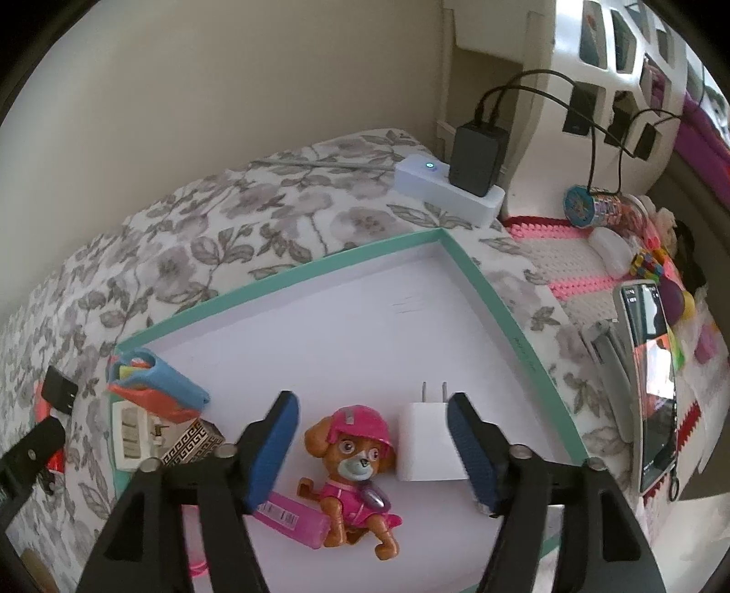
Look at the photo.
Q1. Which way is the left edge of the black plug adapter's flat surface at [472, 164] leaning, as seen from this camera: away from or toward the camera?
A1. Away from the camera

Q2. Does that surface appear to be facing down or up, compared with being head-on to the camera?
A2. Down

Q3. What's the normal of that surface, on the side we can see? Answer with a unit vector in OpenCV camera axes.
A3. x=-0.57, y=0.70, z=-0.43

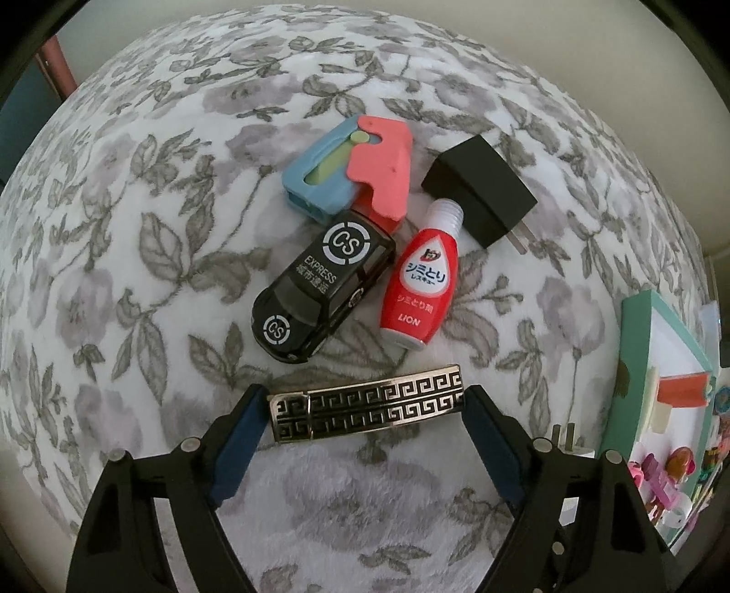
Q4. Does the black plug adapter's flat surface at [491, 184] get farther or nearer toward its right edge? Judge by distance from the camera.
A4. Farther

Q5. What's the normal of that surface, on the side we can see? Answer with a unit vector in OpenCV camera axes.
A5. x=0.16, y=-0.16, z=-0.97

